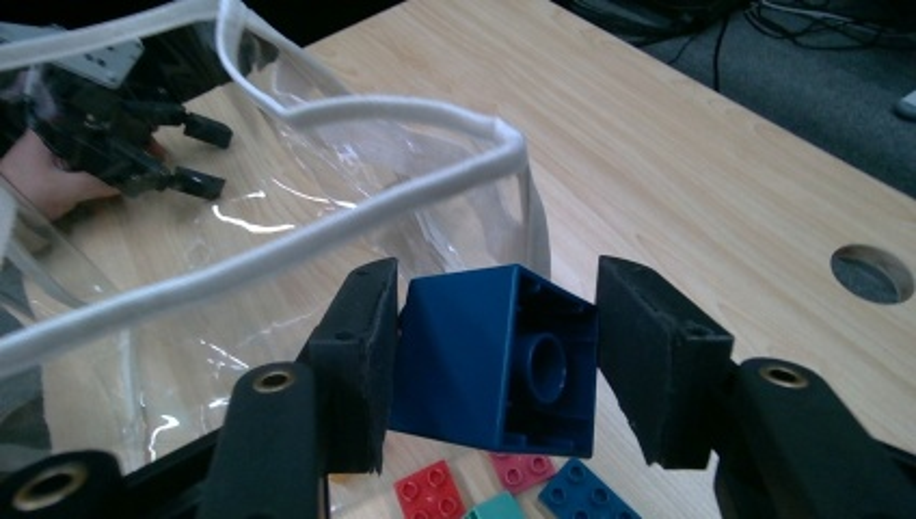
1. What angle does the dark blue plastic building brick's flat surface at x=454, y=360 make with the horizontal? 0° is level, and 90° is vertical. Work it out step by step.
Normal (right, down, forward): (-0.60, -0.33, -0.73)
Up: (-0.08, -0.55, -0.83)
Result: 33°
